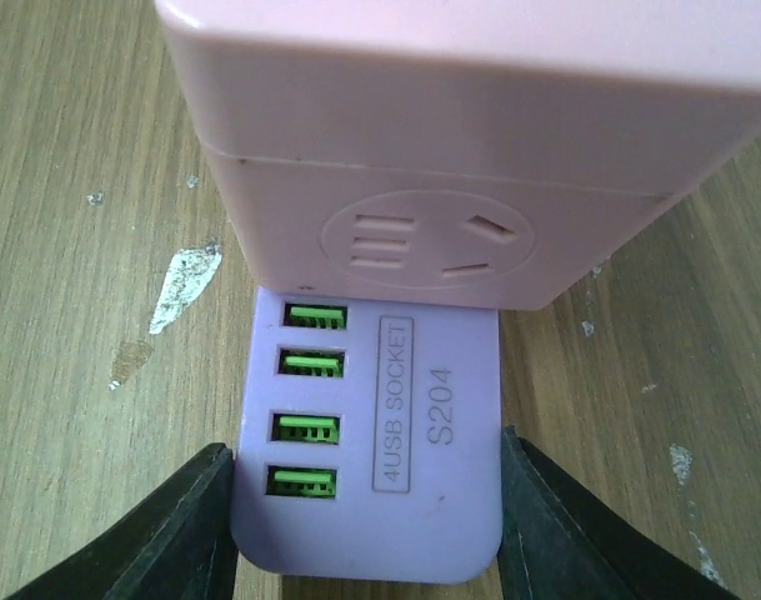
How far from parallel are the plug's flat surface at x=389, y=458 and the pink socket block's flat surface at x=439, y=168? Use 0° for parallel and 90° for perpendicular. 87°
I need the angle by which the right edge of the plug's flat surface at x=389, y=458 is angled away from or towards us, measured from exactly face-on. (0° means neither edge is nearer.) away by 5°
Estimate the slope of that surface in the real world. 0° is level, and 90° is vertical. 3°
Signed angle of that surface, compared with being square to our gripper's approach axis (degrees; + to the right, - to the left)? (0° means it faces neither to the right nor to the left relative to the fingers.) 4
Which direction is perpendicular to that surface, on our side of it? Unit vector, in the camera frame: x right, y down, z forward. (0.07, -0.31, -0.95)
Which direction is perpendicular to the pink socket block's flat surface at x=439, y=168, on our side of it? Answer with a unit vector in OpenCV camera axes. (-0.05, 0.93, -0.36)
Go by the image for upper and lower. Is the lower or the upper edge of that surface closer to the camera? upper
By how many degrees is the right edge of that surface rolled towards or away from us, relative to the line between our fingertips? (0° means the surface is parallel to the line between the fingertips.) towards by 4°
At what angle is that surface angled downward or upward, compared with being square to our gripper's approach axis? down by 43°
